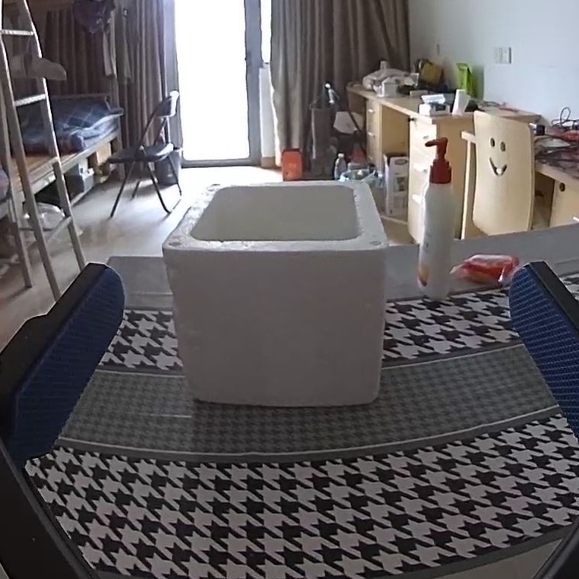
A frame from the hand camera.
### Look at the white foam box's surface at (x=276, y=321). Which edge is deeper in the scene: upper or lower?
the lower edge

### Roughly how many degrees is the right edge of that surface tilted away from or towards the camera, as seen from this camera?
towards the camera by 5°

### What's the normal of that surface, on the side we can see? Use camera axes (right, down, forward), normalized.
x=-0.05, y=0.50, z=-0.86

